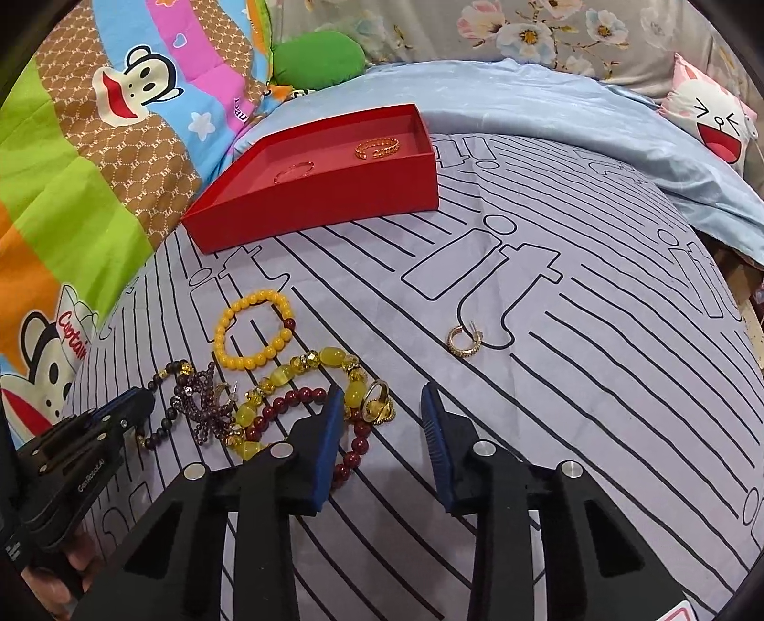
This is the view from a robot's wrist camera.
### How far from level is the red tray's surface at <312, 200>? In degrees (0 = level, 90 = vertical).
88°

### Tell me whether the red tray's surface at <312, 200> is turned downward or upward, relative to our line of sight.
down

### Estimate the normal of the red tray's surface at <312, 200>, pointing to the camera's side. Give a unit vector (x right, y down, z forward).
x=-0.02, y=0.79, z=-0.61

